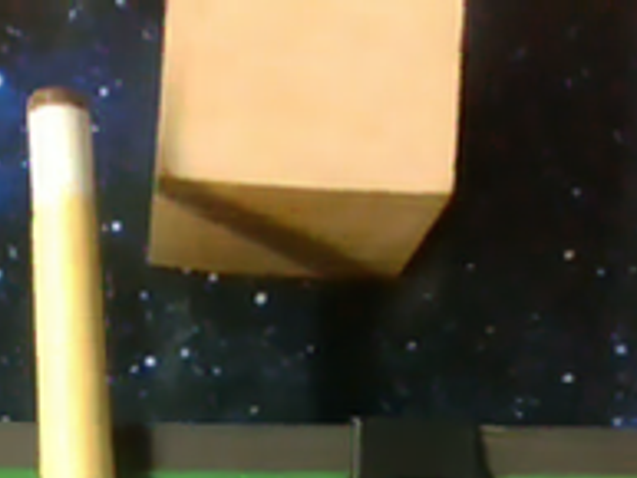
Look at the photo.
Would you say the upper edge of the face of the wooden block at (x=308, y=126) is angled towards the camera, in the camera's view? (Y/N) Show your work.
Normal (right, down, forward): x=0.13, y=-0.28, z=-0.95
Result: N

